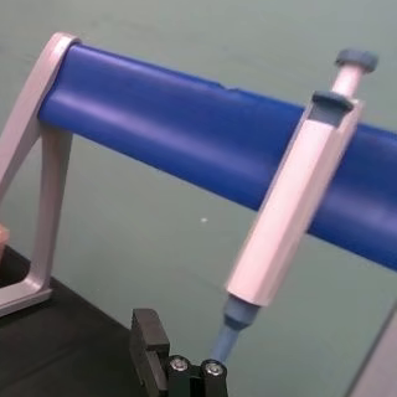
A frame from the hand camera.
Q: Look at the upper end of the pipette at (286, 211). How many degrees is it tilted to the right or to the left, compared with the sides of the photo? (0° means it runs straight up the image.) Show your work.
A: Ends: upper (360, 51); lower (217, 361)
Result: right by 25 degrees
